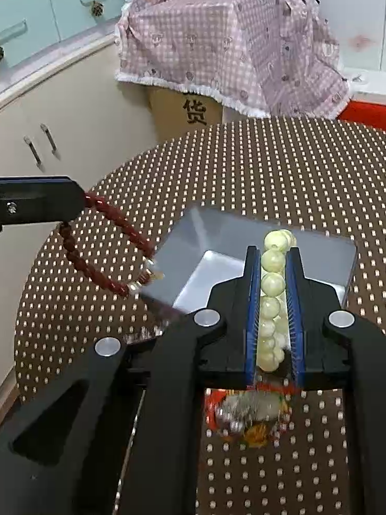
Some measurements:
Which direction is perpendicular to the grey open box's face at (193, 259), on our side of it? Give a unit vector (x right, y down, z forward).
[-0.21, -0.64, -0.74]
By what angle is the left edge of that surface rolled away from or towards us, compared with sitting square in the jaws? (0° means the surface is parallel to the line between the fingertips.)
Away by 3 degrees.
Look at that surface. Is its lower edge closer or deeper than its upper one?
Closer.
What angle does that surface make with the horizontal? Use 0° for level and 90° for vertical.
4 degrees.
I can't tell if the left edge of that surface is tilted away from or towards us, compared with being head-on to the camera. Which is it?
Away.
